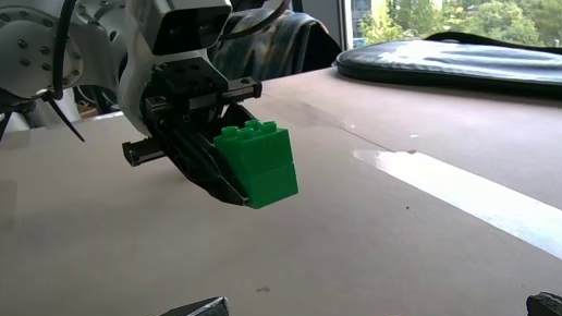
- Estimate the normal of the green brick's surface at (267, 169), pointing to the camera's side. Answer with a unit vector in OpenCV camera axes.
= x=0.41, y=0.19, z=-0.89
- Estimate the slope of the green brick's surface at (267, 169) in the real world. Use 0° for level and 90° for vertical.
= 86 deg
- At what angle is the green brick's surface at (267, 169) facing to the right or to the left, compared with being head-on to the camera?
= 23 deg to the right
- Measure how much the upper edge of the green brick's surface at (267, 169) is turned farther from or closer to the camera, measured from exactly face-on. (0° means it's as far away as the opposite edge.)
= 13 deg closer to the camera
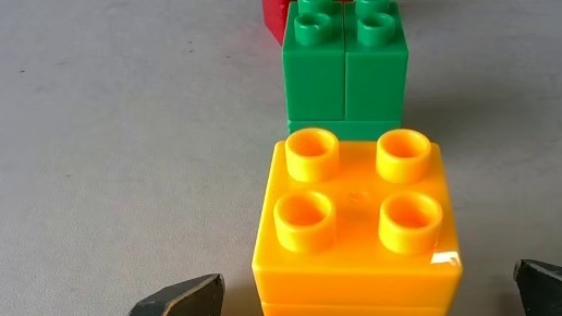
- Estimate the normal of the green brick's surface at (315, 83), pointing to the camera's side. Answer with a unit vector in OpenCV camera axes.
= x=-0.04, y=0.57, z=-0.82
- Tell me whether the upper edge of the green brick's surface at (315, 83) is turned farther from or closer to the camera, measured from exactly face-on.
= closer to the camera
